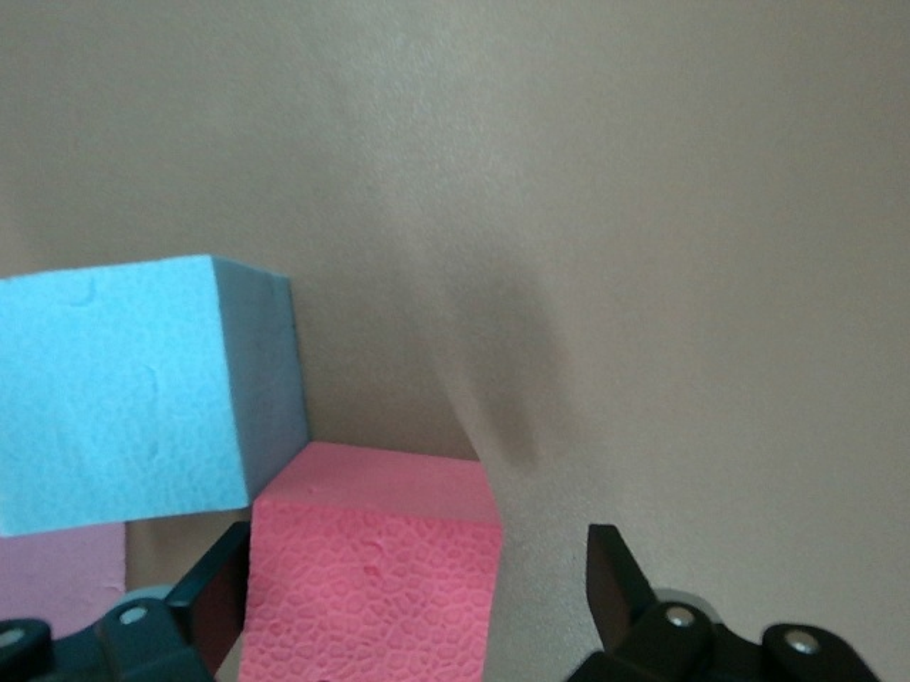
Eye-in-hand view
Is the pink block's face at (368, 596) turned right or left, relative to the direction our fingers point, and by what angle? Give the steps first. Normal (right, down, forward): [0.03, 0.05, -1.00]
Fingers: [0.01, -0.08, 1.00]
Result: 2 deg right
